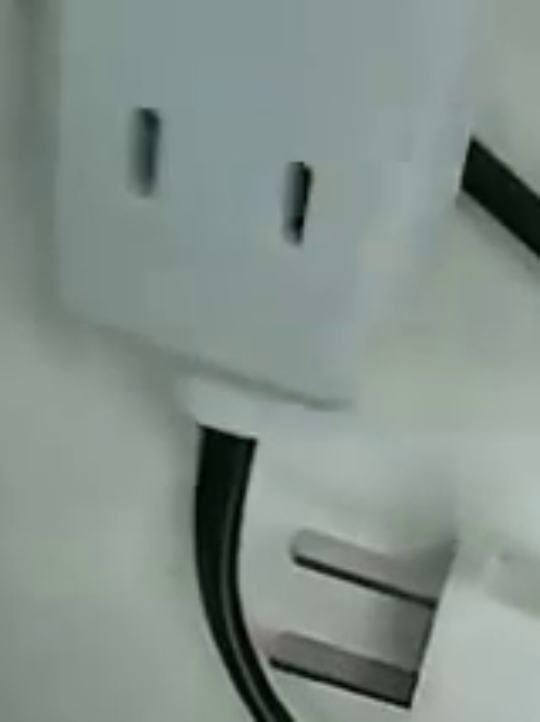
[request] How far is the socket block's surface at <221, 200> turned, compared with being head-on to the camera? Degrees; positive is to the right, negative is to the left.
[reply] -26
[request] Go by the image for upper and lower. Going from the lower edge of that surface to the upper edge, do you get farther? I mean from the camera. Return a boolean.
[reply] False
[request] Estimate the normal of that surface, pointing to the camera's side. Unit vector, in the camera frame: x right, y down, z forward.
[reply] (-0.40, 0.34, -0.85)
